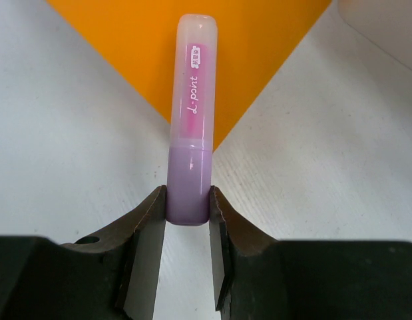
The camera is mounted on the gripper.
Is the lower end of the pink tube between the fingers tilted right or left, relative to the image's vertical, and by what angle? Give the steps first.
Ends: lower x=184, y=224; upper x=200, y=15
Result: 4° left
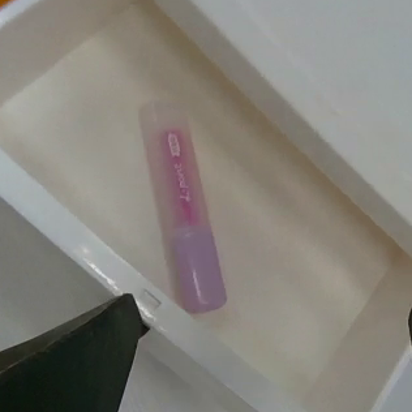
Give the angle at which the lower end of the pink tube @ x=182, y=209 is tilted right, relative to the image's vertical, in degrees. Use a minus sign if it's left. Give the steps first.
Ends: lower x=204, y=312; upper x=160, y=101
Result: 12
